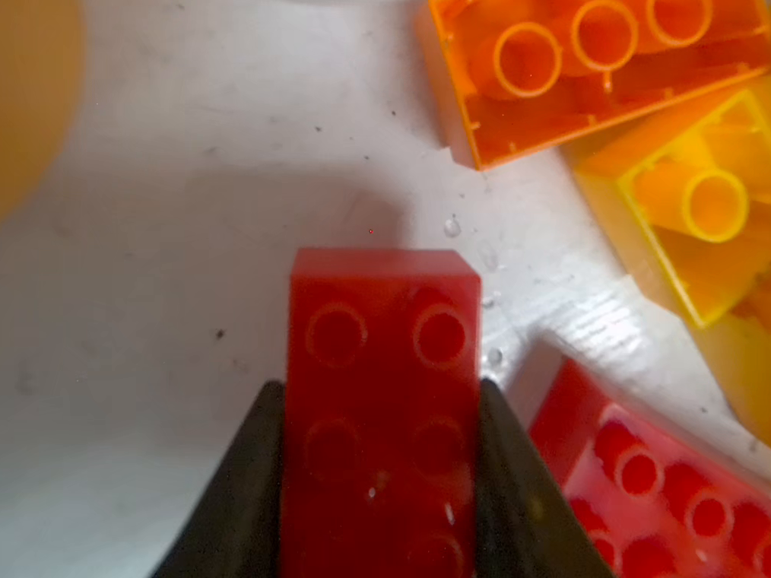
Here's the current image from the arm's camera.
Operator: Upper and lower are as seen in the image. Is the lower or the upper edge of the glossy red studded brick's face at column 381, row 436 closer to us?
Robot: upper
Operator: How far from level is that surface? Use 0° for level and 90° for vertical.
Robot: 4 deg
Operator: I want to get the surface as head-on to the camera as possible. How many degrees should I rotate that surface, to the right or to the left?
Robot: turn it left by 4 deg
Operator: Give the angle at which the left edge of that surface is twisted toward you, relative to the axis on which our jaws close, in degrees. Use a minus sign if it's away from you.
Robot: 3
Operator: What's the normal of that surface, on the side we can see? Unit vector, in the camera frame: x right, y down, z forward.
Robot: (0.06, 0.26, -0.96)
